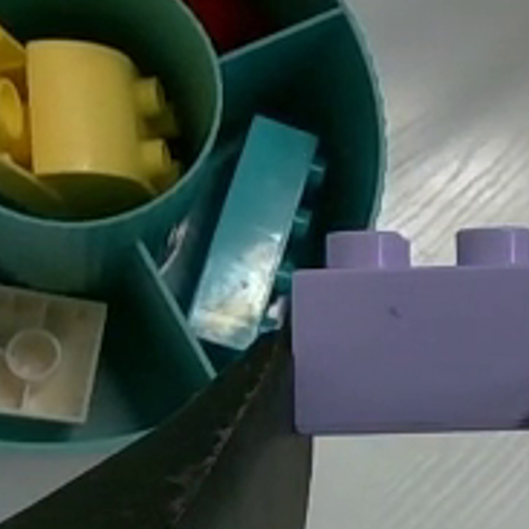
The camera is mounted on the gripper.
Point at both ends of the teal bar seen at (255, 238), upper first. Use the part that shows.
(297, 128) and (213, 350)
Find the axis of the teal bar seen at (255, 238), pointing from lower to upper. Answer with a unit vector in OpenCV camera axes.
(0.33, -0.91, 0.26)
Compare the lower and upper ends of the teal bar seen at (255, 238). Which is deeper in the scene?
The upper end.
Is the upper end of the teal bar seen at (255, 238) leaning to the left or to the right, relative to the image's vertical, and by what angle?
To the right by 21°.
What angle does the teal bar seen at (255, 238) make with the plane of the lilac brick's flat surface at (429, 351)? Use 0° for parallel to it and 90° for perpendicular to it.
19°.
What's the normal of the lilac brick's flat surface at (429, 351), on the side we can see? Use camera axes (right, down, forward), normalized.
(-0.20, 0.00, -0.98)
